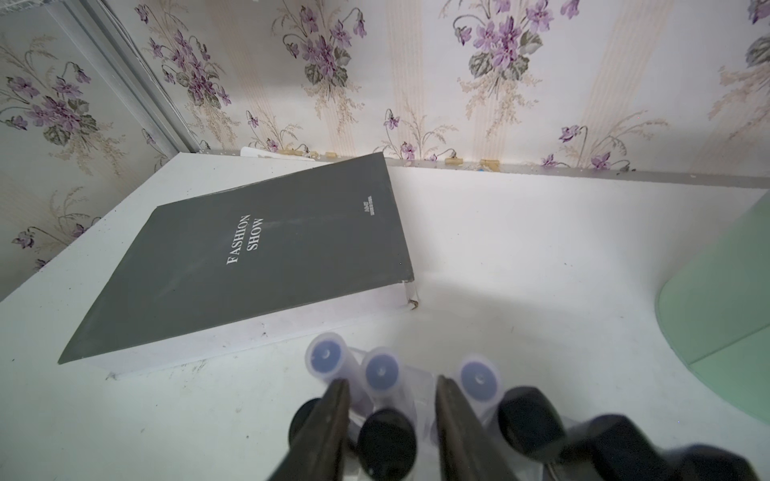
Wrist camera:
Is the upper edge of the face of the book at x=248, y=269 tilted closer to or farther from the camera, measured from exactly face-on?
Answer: farther
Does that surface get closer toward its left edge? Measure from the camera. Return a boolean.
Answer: false
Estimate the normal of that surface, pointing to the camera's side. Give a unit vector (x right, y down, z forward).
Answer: (-0.15, -0.65, -0.74)
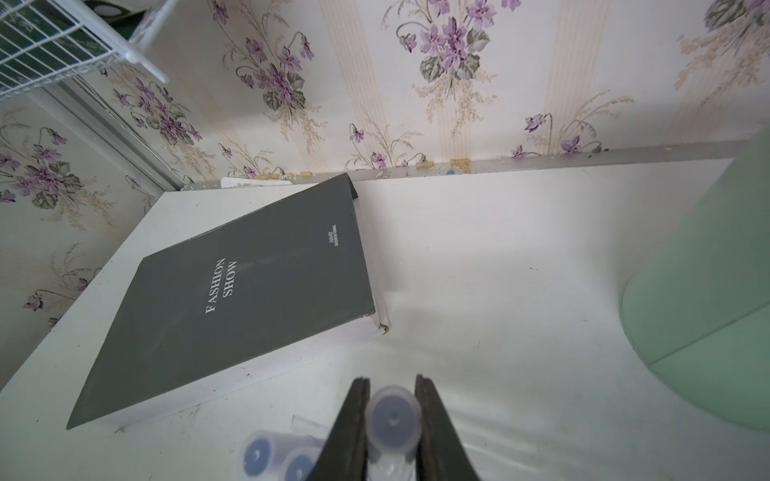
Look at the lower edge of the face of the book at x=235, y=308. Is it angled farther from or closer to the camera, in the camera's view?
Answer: closer
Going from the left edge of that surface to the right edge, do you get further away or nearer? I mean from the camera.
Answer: nearer
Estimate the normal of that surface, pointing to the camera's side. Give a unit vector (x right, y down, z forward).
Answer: (-0.27, -0.58, -0.77)
